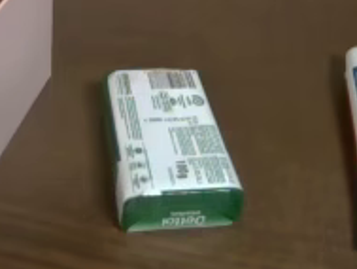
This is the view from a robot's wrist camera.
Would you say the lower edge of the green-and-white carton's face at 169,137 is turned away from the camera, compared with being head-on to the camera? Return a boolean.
False
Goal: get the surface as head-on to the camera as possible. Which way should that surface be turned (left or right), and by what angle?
Turn it 7° left
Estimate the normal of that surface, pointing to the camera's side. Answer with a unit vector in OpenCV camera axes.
[0.10, -0.71, -0.70]
